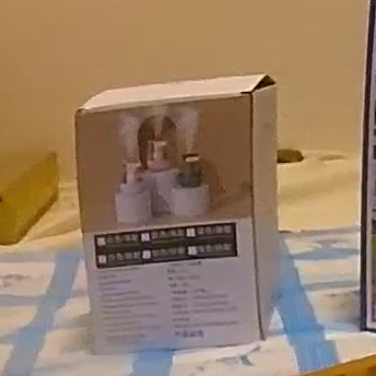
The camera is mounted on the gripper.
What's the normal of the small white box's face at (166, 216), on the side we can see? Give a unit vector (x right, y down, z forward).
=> x=-0.24, y=0.14, z=-0.96
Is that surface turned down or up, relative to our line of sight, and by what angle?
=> down by 10 degrees
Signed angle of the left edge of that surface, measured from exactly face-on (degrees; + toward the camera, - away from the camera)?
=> -15
